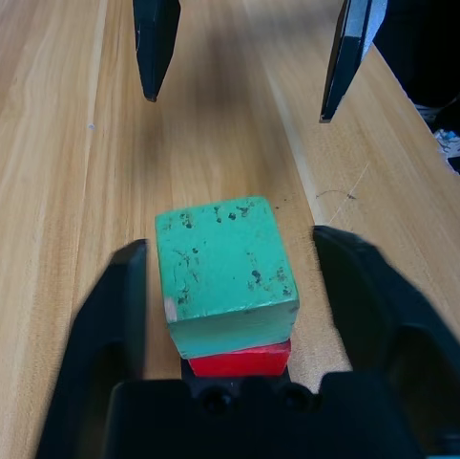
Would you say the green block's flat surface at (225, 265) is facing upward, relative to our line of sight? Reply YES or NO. YES
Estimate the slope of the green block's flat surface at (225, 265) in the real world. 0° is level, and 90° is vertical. 1 degree
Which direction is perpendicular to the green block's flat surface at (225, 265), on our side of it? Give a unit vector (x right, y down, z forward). (-0.01, -0.58, -0.82)
